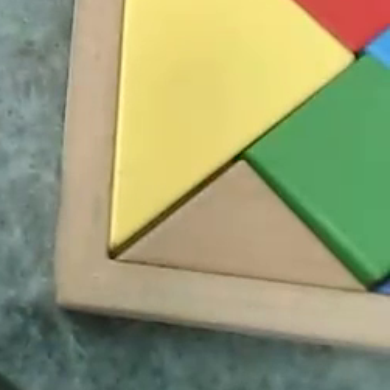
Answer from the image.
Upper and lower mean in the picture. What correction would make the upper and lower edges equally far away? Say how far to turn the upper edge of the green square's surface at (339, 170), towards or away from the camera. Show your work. Normal (right, down, forward): x=0.28, y=-0.27, z=-0.92
Result: Turn it 20 deg towards the camera
